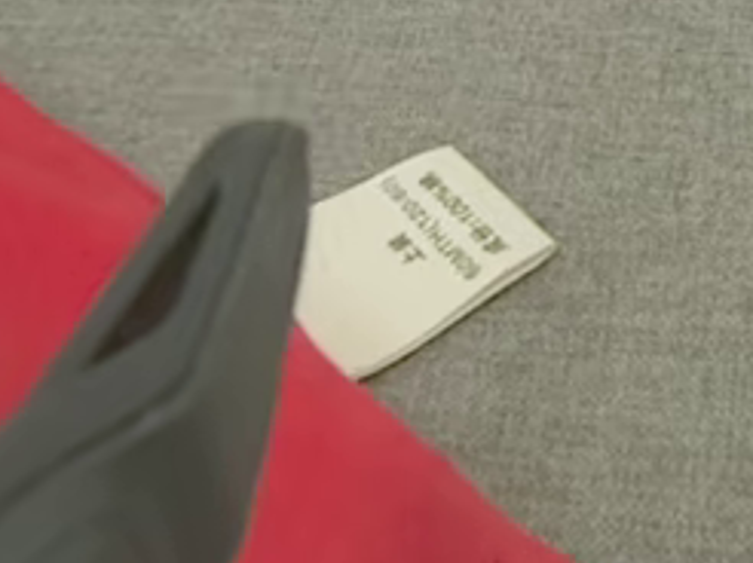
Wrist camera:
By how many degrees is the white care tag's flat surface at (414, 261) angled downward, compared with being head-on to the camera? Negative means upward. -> -40
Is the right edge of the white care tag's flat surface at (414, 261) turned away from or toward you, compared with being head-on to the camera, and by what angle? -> 12 deg toward
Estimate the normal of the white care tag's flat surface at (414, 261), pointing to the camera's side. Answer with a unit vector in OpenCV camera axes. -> (-0.18, -0.62, -0.76)
